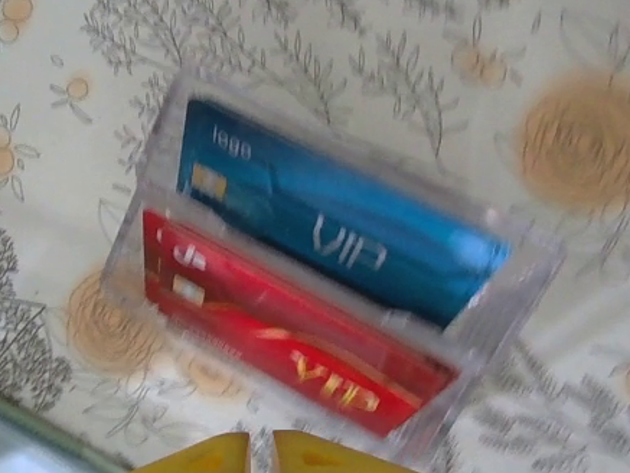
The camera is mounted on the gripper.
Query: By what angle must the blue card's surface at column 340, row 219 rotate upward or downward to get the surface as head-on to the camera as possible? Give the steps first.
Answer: Normal (right, down, forward): [-0.37, 0.57, -0.73]
Result: turn it 36° upward
